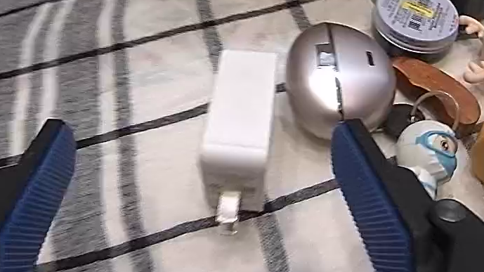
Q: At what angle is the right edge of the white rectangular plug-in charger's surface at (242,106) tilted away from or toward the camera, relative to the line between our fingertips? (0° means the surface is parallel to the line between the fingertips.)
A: Toward the camera by 5 degrees
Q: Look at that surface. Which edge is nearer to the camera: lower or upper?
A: The lower edge
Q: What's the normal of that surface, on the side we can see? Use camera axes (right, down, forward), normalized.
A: x=0.00, y=-0.55, z=-0.84
